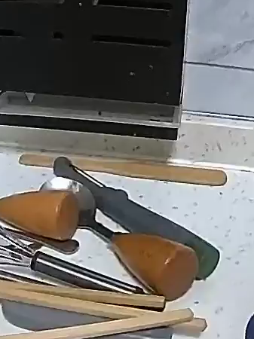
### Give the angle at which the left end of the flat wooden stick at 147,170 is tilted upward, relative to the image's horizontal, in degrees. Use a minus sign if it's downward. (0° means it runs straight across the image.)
6

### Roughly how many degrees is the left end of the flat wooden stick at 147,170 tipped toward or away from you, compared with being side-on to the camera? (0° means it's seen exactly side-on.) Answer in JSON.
{"direction": "away", "degrees": 5}

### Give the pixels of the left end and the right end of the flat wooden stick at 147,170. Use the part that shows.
67,161 and 227,179

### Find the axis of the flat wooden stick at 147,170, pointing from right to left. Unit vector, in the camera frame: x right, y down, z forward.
x=-0.99, y=-0.11, z=0.11

